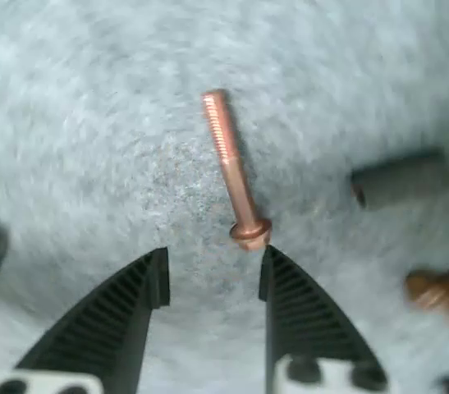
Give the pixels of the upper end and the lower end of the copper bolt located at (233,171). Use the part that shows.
(210,91) and (256,249)

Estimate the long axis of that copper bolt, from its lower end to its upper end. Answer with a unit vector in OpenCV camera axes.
(-0.27, -0.88, -0.39)

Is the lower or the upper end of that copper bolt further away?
The lower end.

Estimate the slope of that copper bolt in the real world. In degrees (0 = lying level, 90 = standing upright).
3 degrees.

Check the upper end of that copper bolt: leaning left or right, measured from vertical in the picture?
Left.

